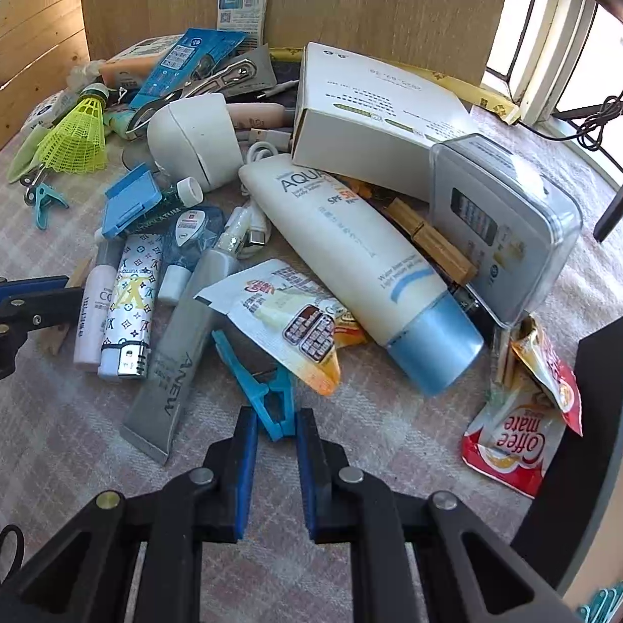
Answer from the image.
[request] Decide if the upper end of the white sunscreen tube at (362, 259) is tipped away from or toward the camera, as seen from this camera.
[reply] Away.
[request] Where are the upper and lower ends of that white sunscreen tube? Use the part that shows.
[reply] (251, 156) and (460, 375)
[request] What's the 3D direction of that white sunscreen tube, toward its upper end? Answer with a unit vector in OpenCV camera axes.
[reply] x=-0.62, y=-0.74, z=0.26
